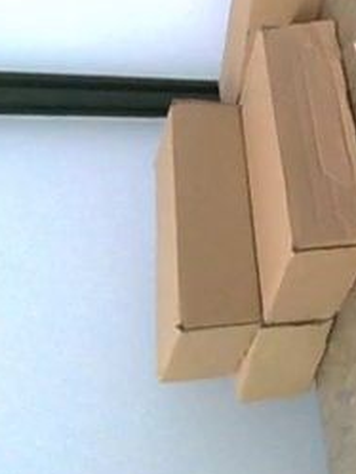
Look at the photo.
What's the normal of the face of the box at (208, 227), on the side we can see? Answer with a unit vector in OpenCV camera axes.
[0.09, -0.48, -0.87]
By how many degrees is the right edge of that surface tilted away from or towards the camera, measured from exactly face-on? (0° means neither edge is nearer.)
Away from the camera by 8°.
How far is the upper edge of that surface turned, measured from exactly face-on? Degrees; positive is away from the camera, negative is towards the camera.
29
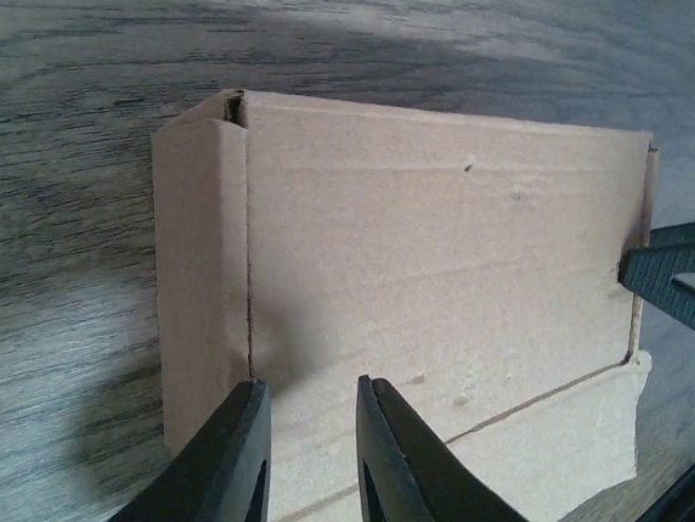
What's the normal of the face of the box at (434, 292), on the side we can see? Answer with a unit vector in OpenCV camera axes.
[0.60, 0.14, -0.78]
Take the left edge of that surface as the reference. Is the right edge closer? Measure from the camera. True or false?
False.
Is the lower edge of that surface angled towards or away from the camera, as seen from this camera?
Away from the camera.
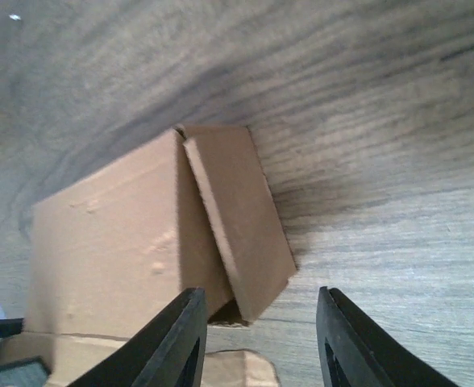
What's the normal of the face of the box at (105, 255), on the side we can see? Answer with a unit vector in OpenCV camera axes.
[-0.65, -0.10, -0.75]
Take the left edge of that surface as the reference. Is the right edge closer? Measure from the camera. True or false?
True.
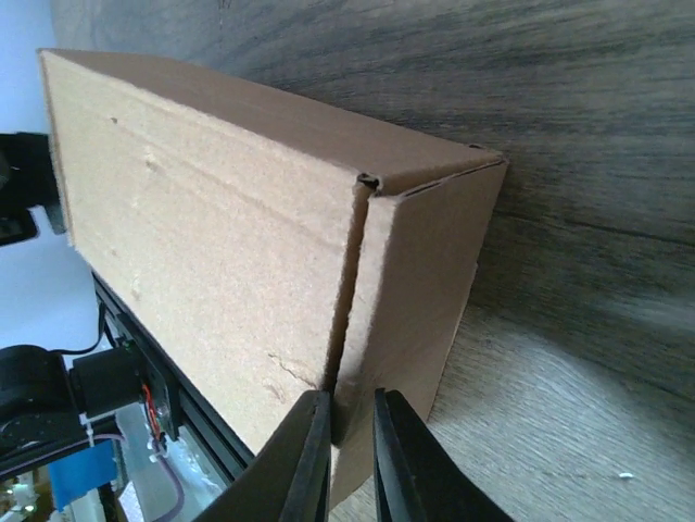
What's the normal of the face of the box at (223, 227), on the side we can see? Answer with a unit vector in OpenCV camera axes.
[-0.69, 0.24, -0.68]
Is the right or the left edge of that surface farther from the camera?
The left edge.
